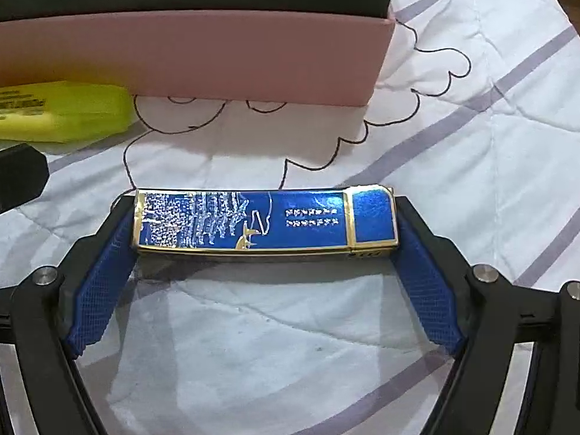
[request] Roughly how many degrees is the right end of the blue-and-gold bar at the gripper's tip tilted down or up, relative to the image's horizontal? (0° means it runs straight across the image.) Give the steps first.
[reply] Ends: right [397, 221]; left [133, 218]
Result: 1 degree down
